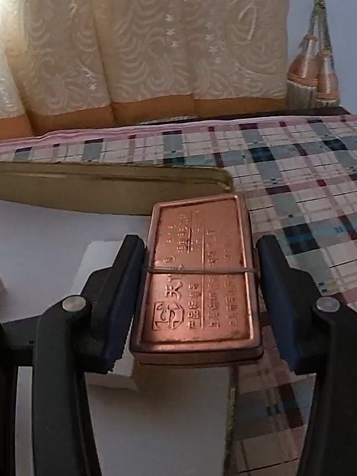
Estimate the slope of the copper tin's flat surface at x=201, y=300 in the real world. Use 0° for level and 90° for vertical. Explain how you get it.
Normal (right, down, forward): [-0.13, -0.65, -0.75]
Up: [-0.06, -0.67, -0.74]
Result: 4°.
